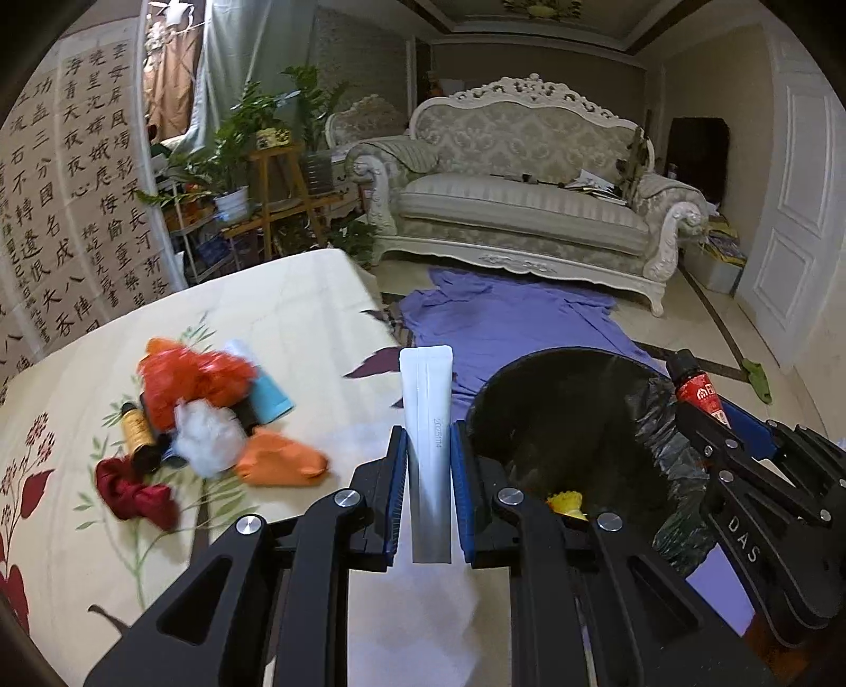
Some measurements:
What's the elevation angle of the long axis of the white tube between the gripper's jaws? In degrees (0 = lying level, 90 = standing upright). 23 degrees
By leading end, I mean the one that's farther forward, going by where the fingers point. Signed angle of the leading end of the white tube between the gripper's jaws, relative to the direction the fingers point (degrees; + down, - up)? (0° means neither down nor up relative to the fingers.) -48
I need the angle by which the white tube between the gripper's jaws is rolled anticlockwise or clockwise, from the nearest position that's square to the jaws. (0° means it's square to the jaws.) 0 degrees
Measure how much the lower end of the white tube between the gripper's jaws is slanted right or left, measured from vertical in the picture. 0 degrees
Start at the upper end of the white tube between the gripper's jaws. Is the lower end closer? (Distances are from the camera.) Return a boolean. True
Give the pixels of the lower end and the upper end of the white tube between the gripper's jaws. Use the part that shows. (430, 563) and (428, 346)
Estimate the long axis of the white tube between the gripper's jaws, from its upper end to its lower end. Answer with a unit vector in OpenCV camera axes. [0.00, 0.88, -0.48]
